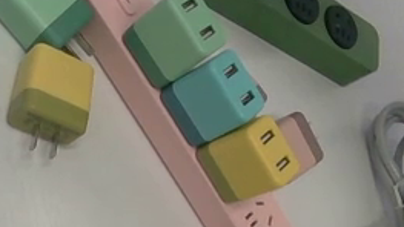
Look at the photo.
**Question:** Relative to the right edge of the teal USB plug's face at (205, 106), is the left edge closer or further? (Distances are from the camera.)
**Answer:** Further

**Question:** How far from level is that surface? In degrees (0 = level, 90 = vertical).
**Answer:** 88 degrees

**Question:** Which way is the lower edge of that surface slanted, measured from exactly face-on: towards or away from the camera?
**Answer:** Away

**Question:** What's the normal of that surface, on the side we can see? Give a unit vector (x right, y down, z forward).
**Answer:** (-0.52, 0.40, -0.76)

